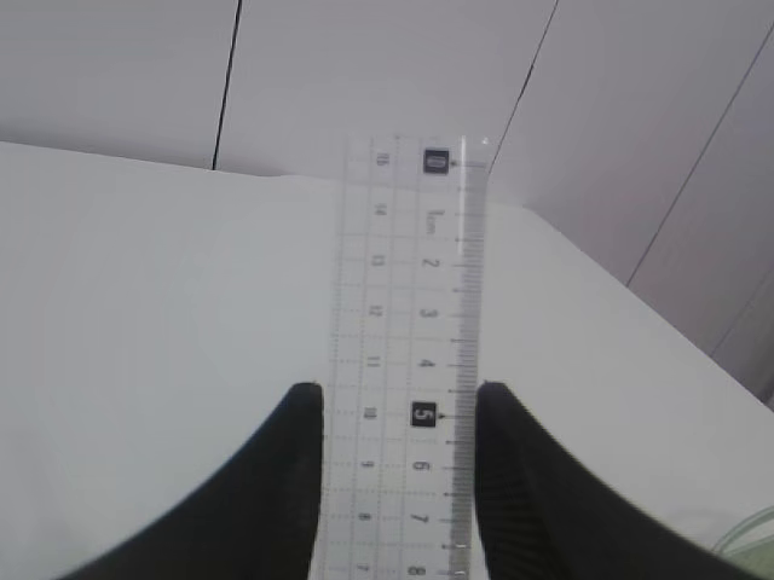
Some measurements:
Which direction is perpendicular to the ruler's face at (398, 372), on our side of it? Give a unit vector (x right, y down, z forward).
[-0.02, 0.09, -1.00]
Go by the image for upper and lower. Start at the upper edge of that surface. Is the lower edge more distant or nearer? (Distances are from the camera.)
more distant
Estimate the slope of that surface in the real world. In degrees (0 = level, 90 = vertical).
66 degrees
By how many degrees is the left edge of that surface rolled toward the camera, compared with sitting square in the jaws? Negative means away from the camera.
-1
